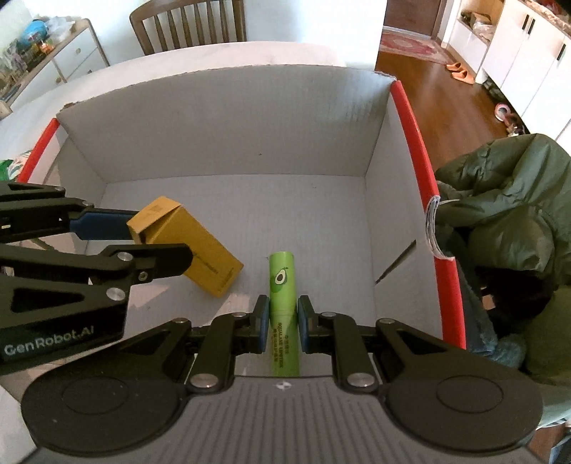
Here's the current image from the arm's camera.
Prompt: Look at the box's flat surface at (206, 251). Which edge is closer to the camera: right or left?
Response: Left

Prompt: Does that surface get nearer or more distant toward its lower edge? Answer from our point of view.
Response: More distant

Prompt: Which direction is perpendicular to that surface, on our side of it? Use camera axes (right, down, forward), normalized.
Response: [0.76, 0.34, -0.55]

